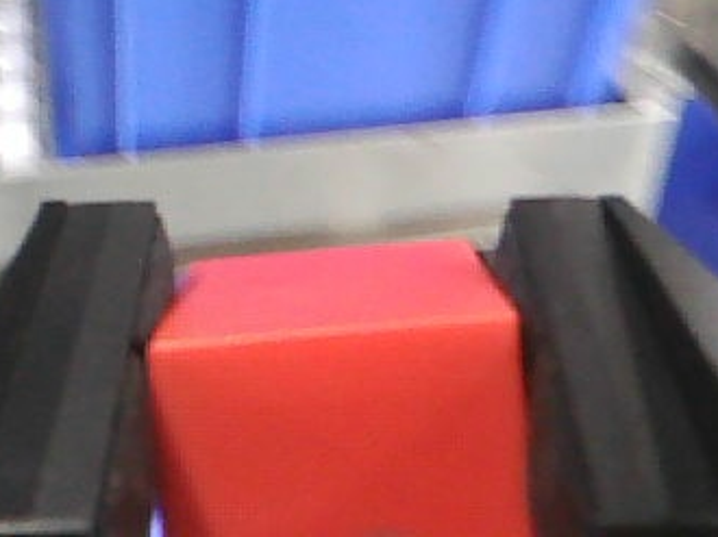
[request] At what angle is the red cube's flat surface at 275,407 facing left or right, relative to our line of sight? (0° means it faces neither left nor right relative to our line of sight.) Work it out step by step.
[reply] Normal (right, down, forward): (0.13, 0.46, -0.88)
Result: 4° right
